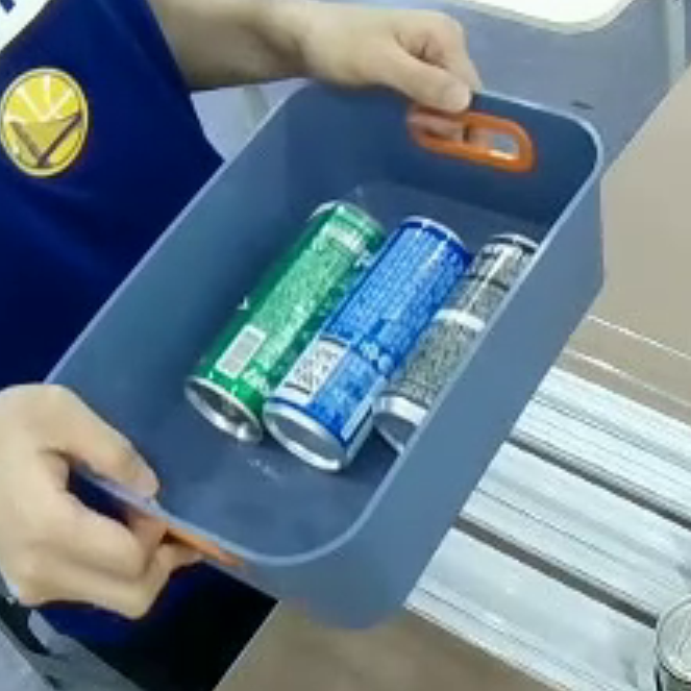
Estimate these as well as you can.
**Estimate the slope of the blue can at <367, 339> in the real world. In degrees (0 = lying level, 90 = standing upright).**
0°

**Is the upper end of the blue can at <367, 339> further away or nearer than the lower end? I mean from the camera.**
further away

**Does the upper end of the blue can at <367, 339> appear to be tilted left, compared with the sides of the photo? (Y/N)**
N

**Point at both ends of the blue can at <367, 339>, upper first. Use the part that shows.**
<443, 225> and <292, 454>

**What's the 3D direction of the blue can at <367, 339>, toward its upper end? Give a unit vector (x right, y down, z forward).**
x=0.50, y=-0.76, z=0.42

